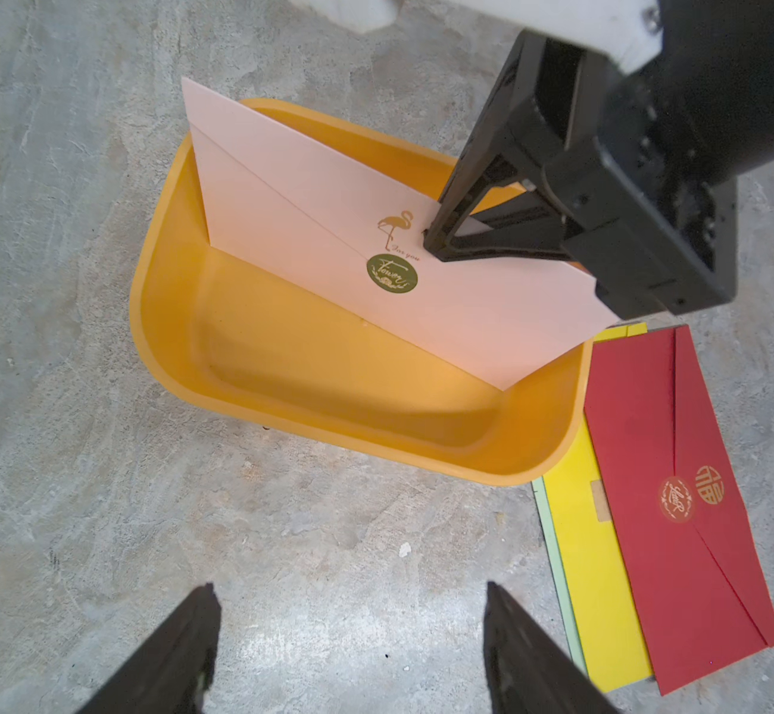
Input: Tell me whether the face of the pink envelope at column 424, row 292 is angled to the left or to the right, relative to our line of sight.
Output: to the left
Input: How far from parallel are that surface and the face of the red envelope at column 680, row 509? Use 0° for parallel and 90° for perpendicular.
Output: 78 deg
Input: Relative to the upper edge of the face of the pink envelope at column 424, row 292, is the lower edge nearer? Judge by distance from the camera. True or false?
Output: false
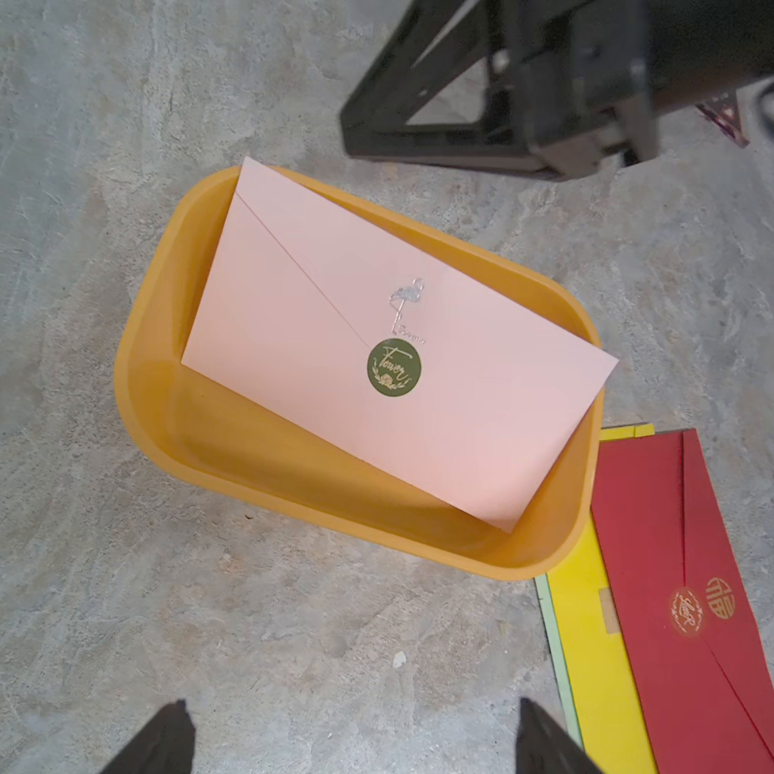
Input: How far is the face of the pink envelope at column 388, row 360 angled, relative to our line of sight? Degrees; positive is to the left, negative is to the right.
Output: 2
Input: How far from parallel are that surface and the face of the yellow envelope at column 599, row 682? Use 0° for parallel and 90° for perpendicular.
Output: 35 deg
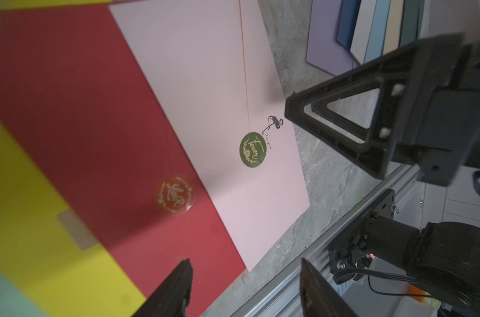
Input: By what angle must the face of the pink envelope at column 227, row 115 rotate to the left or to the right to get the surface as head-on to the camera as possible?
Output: turn it 26 deg to the left
